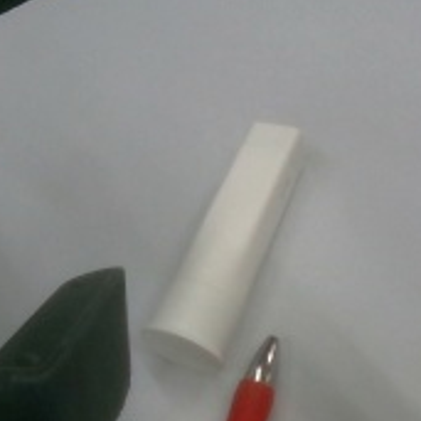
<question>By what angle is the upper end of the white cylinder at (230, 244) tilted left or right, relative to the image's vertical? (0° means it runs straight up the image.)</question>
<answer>Right by 24 degrees</answer>
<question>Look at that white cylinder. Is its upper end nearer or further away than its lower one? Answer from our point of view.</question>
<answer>Further away</answer>
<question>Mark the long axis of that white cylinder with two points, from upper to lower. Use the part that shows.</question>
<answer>(284, 123) and (177, 363)</answer>
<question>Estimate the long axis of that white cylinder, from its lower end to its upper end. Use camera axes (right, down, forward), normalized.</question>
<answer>x=0.37, y=-0.76, z=0.53</answer>
